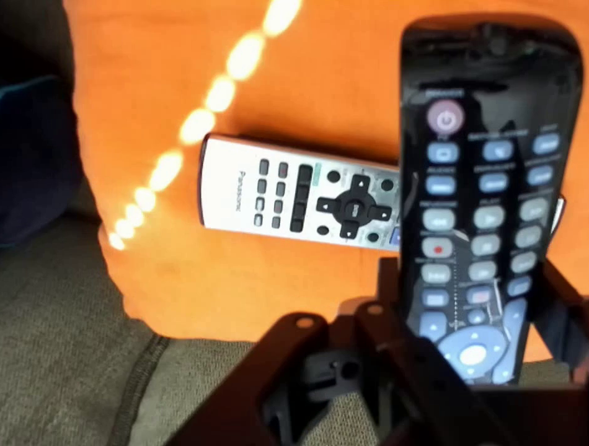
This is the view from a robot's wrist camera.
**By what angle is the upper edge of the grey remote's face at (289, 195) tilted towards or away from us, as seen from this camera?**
25 degrees towards

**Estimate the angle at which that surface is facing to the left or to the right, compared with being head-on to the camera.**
6 degrees left

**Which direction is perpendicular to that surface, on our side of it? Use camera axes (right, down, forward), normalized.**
x=-0.09, y=0.48, z=-0.87

